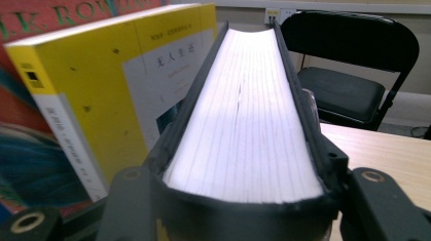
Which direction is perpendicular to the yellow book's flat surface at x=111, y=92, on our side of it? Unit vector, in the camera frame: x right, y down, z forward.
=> [0.90, 0.17, -0.39]
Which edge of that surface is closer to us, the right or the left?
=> Left.
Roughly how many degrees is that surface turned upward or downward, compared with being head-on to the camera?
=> 7 deg down.
